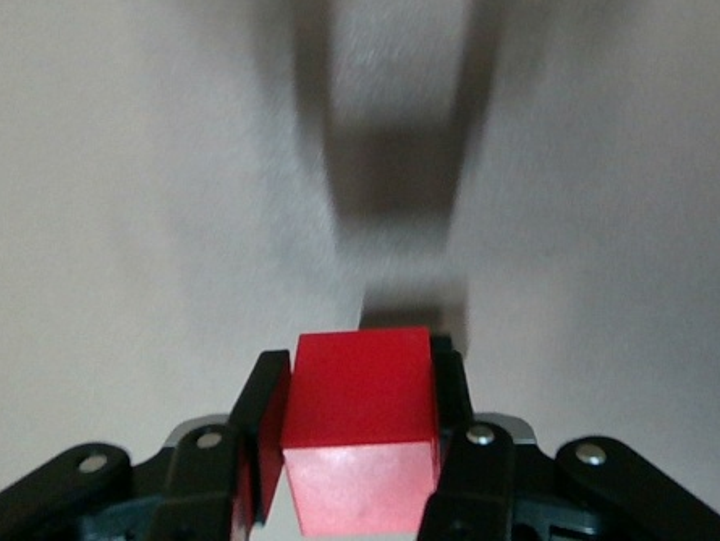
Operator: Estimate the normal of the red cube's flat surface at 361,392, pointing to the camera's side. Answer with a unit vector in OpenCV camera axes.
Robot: (-0.08, -0.79, -0.60)
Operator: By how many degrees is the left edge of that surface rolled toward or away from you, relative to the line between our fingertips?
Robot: 2 deg away from me
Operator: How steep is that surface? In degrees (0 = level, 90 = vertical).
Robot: 82 deg
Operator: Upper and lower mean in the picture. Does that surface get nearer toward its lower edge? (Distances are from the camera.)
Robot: yes
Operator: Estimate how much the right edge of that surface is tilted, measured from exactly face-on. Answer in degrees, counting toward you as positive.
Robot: 7
